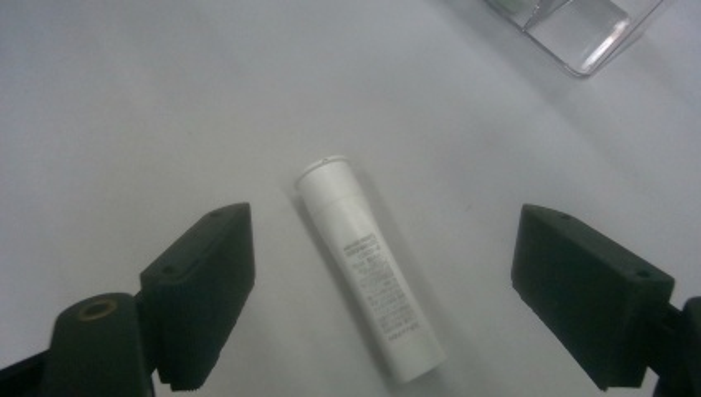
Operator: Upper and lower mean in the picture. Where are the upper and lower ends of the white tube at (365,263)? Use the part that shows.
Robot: (313,164) and (424,372)
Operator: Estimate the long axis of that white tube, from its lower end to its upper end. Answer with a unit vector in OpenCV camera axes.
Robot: (-0.46, -0.85, 0.27)
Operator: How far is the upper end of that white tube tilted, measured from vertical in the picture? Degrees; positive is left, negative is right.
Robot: 28
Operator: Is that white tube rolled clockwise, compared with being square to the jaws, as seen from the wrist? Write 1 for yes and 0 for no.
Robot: 0
